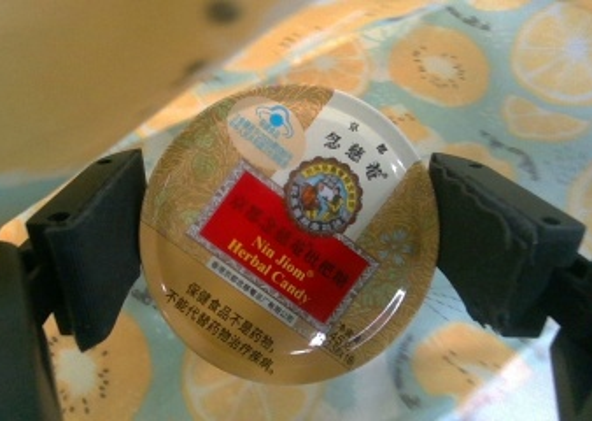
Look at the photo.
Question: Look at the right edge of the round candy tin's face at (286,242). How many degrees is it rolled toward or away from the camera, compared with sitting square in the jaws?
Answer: away from the camera by 3°

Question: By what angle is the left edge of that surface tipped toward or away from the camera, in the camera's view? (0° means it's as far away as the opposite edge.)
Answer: toward the camera by 7°

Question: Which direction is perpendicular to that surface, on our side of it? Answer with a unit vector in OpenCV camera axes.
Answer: [0.14, 0.04, -0.99]

